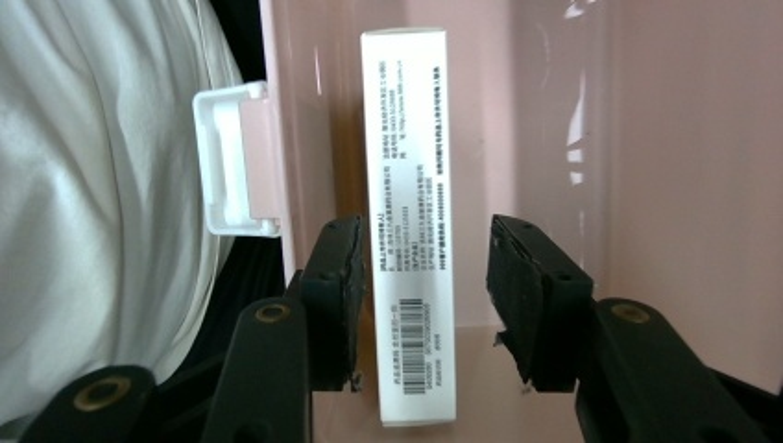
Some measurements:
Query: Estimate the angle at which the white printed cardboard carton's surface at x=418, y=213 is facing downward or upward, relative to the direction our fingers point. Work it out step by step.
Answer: Normal (right, down, forward): x=-0.01, y=0.12, z=-0.99
Fingers: x=-0.01, y=-0.31, z=0.95
Result: 11° up
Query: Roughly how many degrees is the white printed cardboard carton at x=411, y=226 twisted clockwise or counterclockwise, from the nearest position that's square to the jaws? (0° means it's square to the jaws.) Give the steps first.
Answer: Ends: upper x=407, y=29; lower x=413, y=427
Axis, lower to upper (right, down, forward): x=-0.02, y=-0.99, z=-0.13
Fingers: x=-0.01, y=-0.31, z=0.95
Result: 2° CCW
